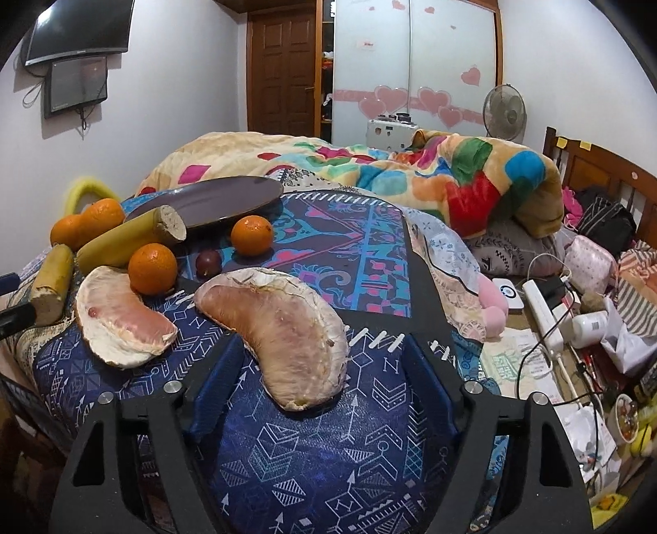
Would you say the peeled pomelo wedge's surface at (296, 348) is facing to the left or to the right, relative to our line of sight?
to the left
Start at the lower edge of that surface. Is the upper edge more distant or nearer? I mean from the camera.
more distant
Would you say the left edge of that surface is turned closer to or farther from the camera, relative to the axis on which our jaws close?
farther from the camera
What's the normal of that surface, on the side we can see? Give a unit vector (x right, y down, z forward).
(-0.28, -0.60, -0.75)
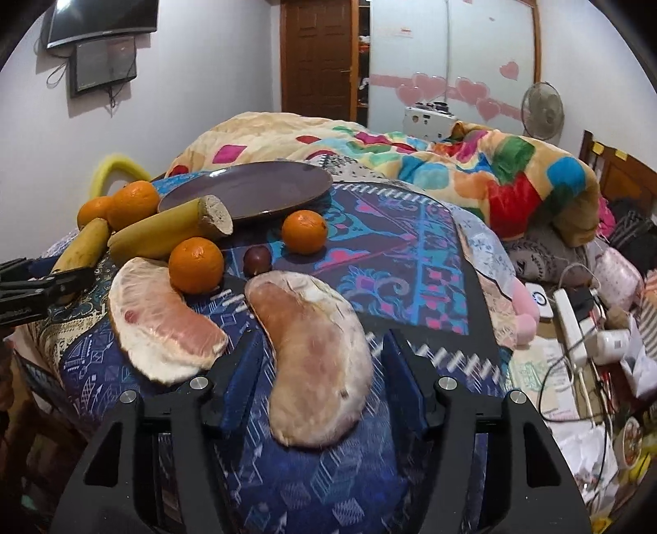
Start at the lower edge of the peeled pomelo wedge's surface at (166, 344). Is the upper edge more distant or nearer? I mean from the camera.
more distant
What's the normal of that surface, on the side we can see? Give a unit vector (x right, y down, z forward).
(0.35, -0.81, -0.47)
